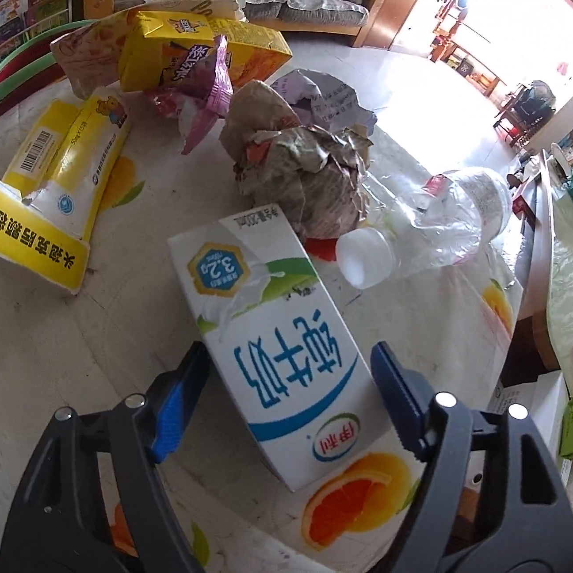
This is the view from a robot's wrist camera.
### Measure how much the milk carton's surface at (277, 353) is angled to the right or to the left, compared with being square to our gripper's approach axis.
16 deg to the right

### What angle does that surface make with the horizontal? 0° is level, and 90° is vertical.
3 deg

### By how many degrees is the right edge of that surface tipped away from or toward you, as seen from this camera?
11 deg away from me

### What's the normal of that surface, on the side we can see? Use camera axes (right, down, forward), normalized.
(0.21, -0.31, -0.93)

